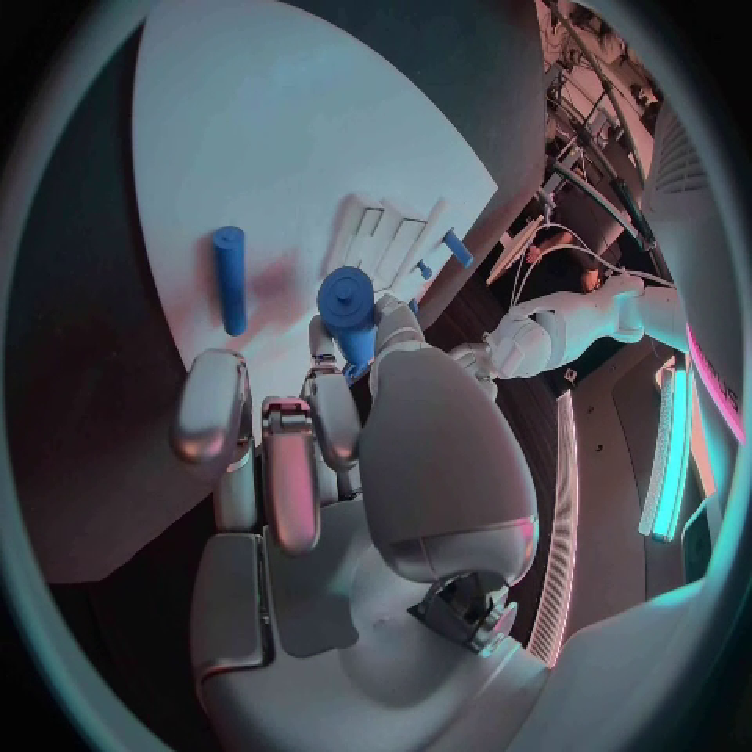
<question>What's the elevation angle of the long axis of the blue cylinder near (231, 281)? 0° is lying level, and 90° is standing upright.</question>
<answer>1 degree.</answer>
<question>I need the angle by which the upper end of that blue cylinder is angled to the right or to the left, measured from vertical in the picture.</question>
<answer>Left by 5 degrees.</answer>
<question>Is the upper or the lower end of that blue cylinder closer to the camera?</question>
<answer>Upper.</answer>
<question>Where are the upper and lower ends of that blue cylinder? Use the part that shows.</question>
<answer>(228, 226) and (237, 334)</answer>
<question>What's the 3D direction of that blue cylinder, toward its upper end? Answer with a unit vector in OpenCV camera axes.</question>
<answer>[0.41, -0.49, -0.77]</answer>
